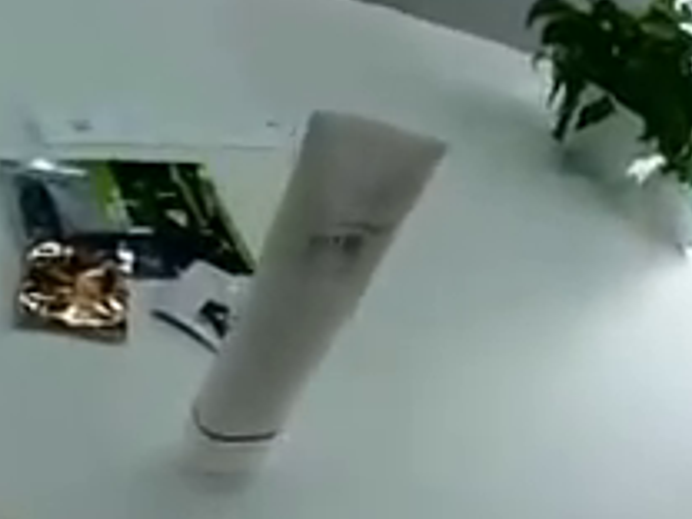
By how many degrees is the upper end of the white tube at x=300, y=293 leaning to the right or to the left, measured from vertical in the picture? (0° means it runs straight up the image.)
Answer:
To the right by 26 degrees.
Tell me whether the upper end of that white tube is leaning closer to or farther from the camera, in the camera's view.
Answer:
Closer to the camera.
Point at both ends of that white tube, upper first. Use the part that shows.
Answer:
x=386, y=114 and x=210, y=471
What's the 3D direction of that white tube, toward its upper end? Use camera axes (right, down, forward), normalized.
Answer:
x=0.41, y=-0.78, z=-0.47
